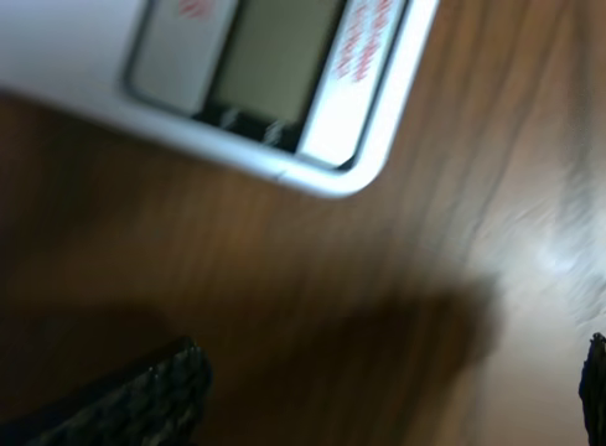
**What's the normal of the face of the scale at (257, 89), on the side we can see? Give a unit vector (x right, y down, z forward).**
x=0.00, y=0.07, z=-1.00

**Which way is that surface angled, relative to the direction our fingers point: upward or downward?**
Upward.

